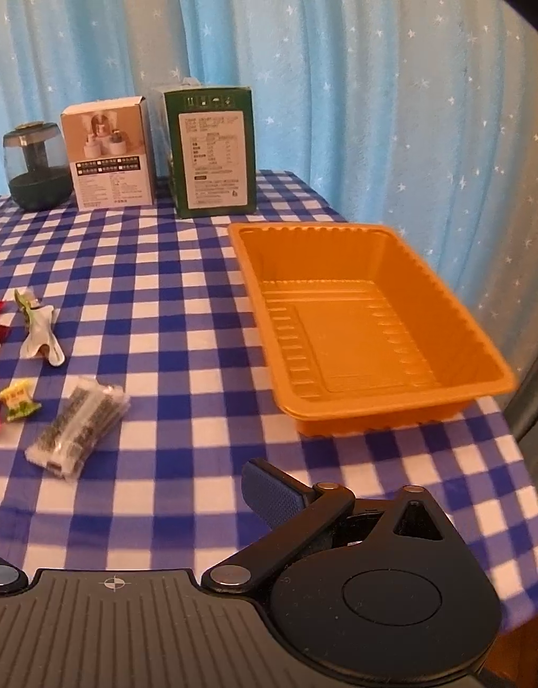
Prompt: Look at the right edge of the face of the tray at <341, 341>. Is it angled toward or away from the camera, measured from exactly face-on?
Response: away

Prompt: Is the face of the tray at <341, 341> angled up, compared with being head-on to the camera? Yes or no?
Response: yes

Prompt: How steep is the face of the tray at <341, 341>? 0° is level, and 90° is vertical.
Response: 0 deg

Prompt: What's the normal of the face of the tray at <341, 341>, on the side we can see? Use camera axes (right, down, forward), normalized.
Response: x=0.11, y=-0.75, z=-0.65

